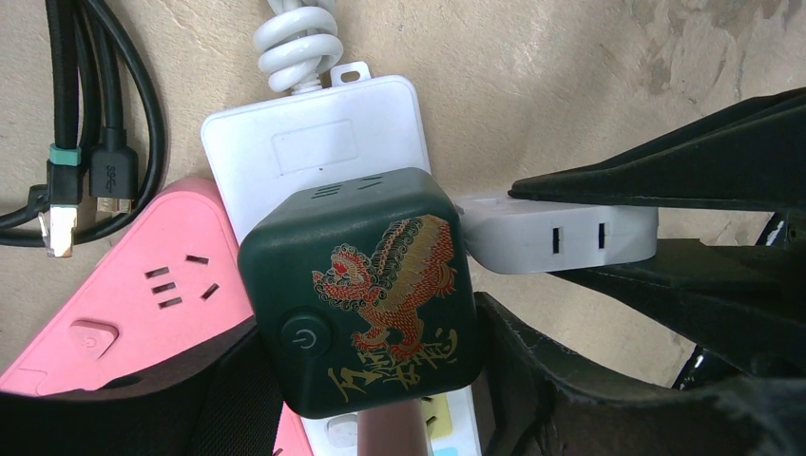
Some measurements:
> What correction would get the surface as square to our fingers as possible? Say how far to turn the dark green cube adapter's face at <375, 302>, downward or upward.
turn it 32° downward
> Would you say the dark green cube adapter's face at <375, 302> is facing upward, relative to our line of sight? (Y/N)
N
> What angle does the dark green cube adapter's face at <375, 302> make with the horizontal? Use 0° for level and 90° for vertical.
6°
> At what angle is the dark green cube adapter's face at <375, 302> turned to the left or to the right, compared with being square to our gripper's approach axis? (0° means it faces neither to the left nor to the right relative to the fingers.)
3° to the right
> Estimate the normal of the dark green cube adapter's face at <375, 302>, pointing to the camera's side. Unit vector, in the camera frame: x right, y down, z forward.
[0.04, 0.27, -0.96]
